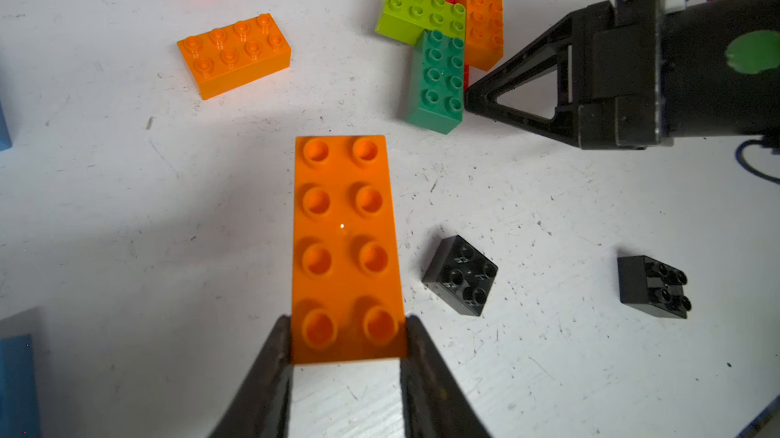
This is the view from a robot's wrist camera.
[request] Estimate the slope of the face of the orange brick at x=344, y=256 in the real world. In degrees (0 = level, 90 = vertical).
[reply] 10 deg
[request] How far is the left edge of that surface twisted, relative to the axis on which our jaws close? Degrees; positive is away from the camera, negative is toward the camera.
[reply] -4
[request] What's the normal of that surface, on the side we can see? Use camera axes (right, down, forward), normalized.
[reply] (0.20, -0.24, -0.95)
